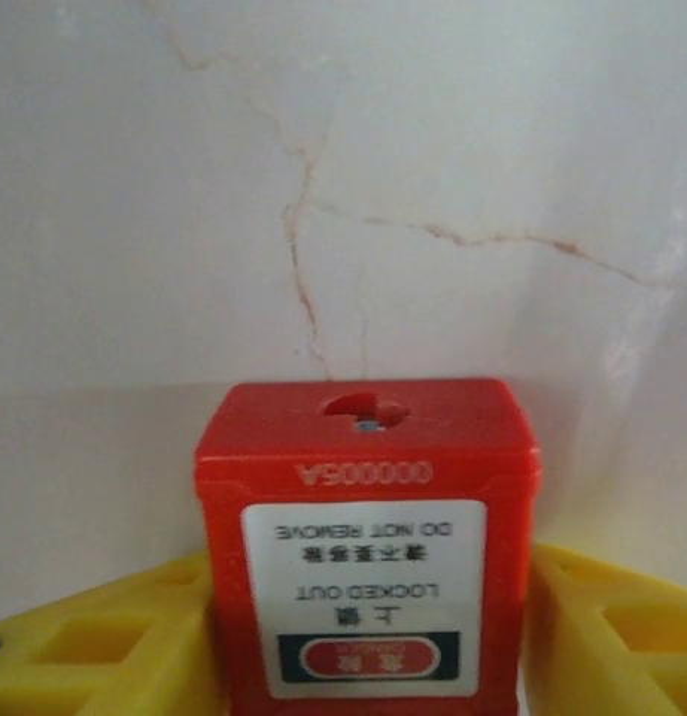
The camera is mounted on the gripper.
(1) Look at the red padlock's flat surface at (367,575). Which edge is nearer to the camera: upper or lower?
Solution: The upper edge
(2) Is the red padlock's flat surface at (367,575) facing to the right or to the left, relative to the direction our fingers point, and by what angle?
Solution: 0 degrees
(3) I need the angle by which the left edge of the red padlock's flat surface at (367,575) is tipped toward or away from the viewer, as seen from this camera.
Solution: 2 degrees away from the viewer
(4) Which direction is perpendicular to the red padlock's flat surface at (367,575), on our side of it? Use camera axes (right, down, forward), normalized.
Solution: (-0.06, 0.36, -0.93)
